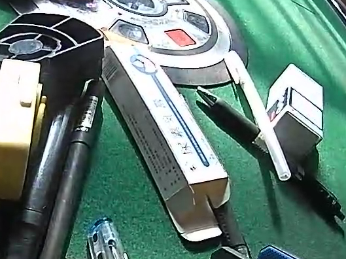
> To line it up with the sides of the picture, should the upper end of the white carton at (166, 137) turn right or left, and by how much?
Turn it right by 28 deg
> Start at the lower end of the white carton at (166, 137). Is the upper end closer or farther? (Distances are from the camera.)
Farther
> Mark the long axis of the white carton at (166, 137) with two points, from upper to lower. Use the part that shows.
(111, 41) and (215, 237)
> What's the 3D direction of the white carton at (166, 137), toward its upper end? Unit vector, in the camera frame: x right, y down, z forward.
(-0.43, -0.80, 0.42)
